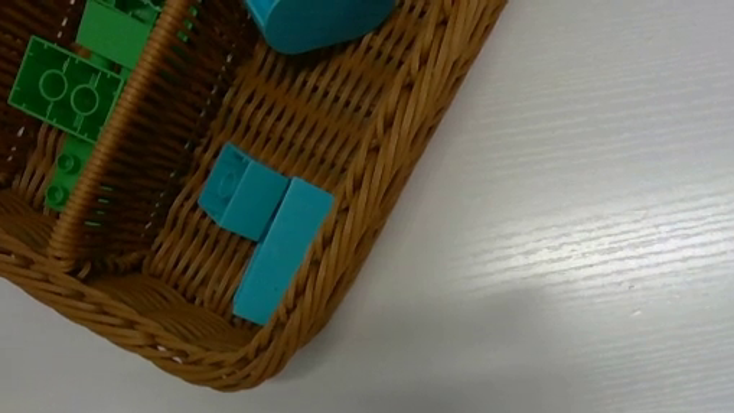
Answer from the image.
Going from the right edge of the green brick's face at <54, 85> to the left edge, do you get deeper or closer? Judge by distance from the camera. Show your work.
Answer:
Normal (right, down, forward): (-0.22, -0.06, -0.97)
Result: deeper
